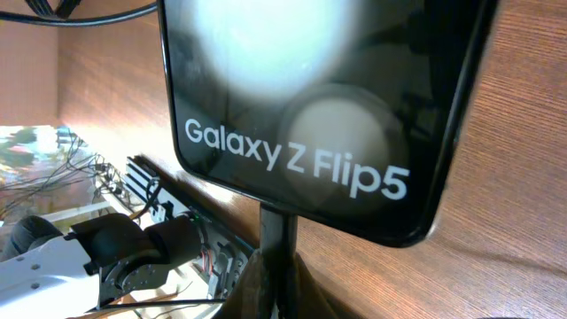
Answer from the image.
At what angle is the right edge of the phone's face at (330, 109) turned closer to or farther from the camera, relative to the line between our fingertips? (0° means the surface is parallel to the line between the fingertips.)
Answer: 29 degrees closer
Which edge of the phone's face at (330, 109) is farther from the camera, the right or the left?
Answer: left
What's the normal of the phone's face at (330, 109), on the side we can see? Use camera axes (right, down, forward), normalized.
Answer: [-0.49, 0.28, -0.83]
